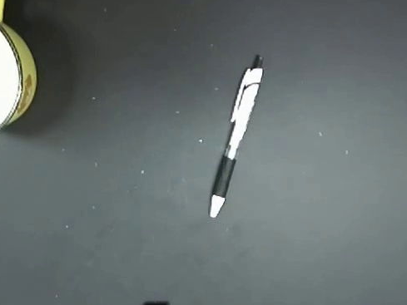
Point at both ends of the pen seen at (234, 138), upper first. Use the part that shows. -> (258, 55) and (211, 217)
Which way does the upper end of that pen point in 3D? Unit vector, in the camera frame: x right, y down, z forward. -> (0.27, -0.96, -0.09)
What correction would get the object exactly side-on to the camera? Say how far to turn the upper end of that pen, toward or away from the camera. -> Turn it 3° away from the camera.
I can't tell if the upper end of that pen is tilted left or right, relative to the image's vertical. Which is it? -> Right.
